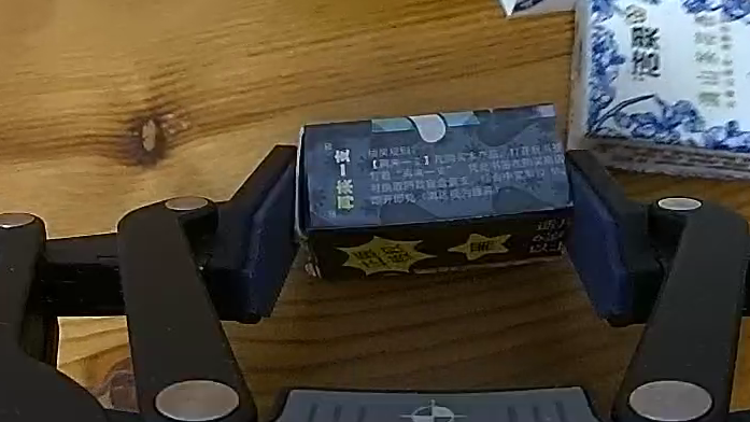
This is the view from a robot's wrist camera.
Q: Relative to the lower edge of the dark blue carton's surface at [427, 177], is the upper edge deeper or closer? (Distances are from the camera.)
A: Deeper.
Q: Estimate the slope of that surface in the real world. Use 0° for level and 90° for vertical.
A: 3°.
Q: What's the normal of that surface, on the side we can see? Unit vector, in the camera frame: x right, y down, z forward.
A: [-0.08, -0.38, -0.92]
